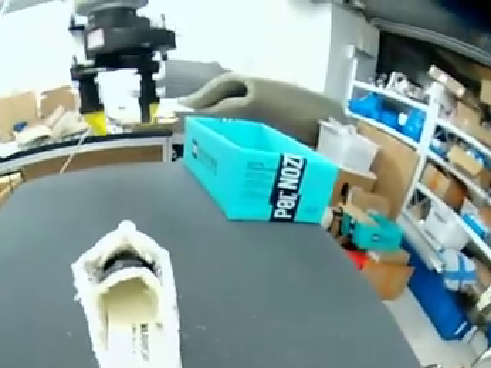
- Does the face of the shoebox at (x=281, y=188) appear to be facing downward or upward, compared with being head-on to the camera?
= down
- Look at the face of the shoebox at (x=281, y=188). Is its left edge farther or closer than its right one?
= closer
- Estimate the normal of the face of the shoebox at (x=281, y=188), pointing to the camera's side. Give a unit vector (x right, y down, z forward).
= (0.39, 0.39, -0.83)
